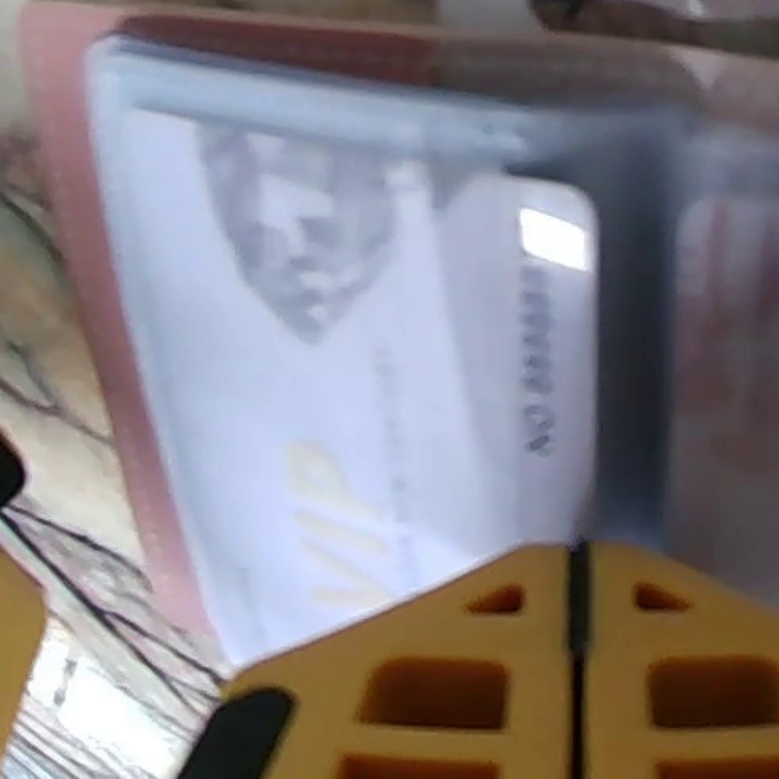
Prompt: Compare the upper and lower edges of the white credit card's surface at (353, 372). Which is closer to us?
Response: Upper

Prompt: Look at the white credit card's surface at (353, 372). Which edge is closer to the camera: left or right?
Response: Right

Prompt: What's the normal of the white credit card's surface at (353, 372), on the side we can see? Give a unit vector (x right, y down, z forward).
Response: x=-0.52, y=0.49, z=-0.70

